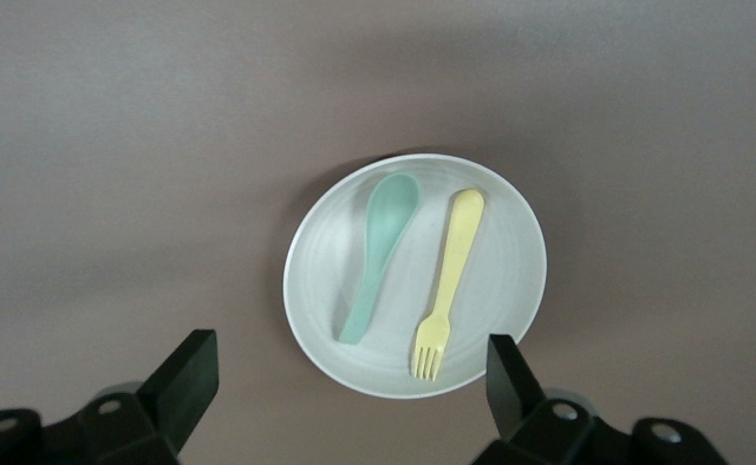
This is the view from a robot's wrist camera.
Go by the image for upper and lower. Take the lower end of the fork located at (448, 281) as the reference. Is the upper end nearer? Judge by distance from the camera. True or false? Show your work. Ends: upper (473, 189); lower (421, 379)
Axis, lower to upper (right, down, forward): [0.21, -0.92, -0.32]
Result: True.
